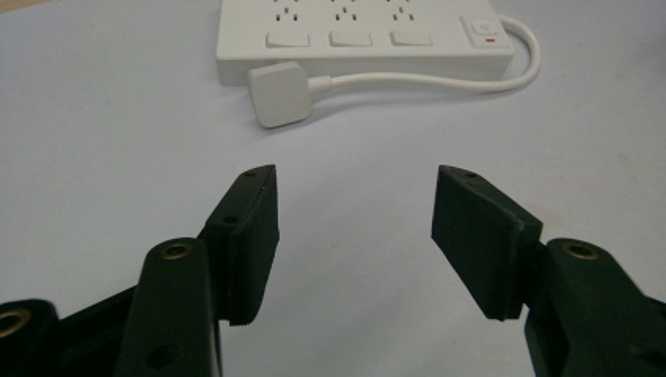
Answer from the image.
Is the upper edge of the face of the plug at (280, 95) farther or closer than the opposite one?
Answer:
closer
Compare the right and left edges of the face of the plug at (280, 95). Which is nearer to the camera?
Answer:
the left edge
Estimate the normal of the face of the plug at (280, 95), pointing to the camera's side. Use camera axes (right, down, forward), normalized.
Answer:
x=0.33, y=0.54, z=-0.77
